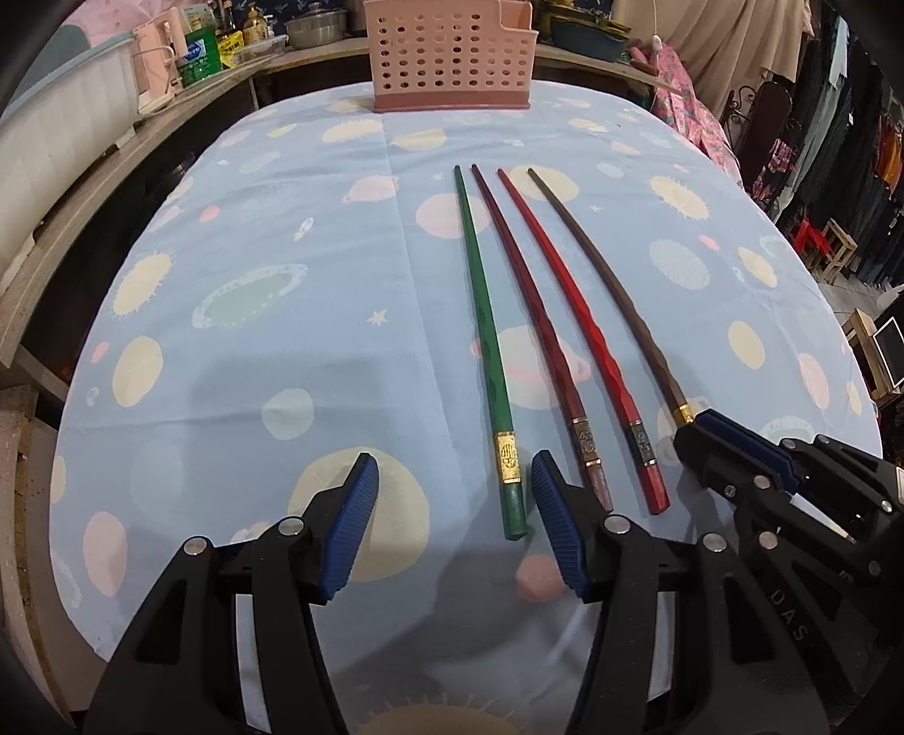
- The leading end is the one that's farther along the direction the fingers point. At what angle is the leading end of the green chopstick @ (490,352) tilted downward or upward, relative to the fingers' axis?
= 45 degrees upward
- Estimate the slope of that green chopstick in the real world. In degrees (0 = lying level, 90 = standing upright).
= 0 degrees
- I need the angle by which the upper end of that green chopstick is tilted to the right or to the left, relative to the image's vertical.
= 9 degrees to the left
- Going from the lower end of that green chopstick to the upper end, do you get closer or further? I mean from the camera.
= further
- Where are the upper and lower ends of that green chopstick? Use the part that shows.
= (456,166) and (517,540)
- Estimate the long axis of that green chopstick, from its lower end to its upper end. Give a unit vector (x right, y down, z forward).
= [-0.08, -0.87, 0.49]
